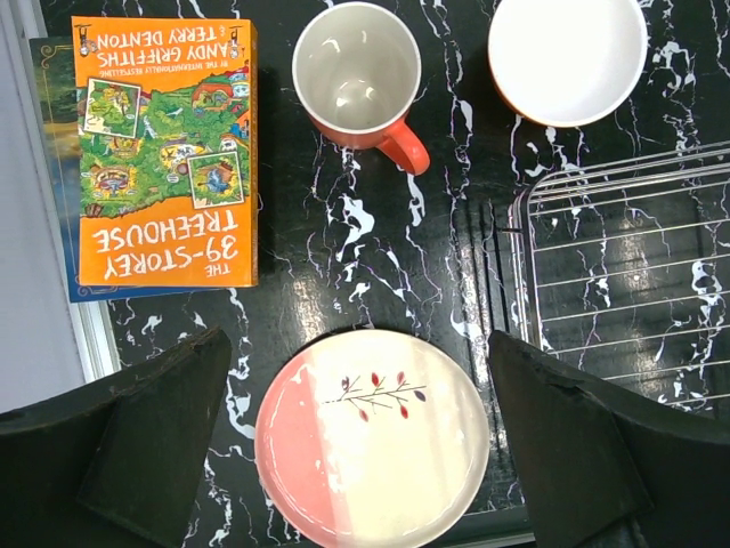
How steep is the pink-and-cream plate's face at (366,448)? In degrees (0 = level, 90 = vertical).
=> 1 degree.
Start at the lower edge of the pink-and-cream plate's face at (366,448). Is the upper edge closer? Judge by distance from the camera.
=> Yes.
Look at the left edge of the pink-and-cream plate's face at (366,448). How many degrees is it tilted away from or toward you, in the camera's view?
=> 0 degrees.
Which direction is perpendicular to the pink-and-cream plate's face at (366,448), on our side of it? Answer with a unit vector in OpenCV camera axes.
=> x=0.00, y=0.07, z=-1.00
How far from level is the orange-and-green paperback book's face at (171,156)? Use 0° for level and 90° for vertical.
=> 1 degree.
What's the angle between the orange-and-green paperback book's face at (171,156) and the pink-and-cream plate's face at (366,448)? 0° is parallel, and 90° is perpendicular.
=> 0 degrees.
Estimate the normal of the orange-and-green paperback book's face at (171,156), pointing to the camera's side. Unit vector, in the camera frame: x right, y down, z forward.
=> x=0.00, y=0.07, z=-1.00
